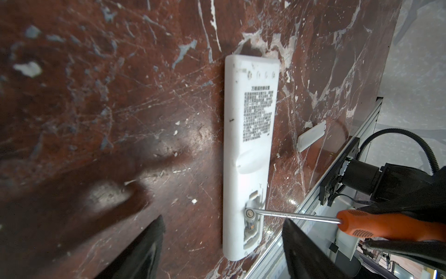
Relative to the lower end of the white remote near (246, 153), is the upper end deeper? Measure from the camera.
no
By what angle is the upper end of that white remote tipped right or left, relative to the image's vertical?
5 deg right
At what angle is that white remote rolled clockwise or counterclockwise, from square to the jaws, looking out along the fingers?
2 deg clockwise
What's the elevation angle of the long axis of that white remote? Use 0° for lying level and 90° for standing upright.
0 deg
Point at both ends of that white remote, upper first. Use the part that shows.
(254, 54) and (236, 261)
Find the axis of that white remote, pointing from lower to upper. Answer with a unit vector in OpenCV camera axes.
(0.04, -0.94, -0.33)
